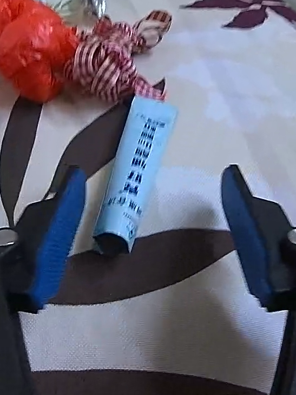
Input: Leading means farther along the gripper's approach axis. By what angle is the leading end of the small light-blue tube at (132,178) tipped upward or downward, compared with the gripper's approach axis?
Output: 18 deg upward
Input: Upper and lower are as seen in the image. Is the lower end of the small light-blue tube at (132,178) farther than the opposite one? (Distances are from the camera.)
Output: Nope
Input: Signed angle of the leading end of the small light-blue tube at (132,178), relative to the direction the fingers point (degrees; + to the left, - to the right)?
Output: -11
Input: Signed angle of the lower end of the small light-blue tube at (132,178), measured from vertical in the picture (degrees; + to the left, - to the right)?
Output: 17
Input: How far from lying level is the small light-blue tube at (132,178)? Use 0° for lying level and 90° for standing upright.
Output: 6 deg
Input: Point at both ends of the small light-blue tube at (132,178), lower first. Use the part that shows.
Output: (107,256) and (156,99)
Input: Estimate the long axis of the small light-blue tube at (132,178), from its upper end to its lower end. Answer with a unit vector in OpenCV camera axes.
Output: [-0.19, 0.76, -0.62]
